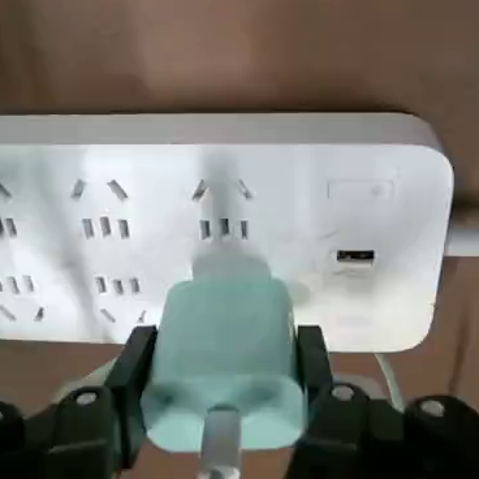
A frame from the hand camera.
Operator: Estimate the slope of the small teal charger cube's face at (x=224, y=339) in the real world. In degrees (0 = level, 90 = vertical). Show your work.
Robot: Normal (right, down, forward): (-0.03, -0.84, -0.54)
Up: (-0.08, 0.57, -0.81)
Result: 87 degrees
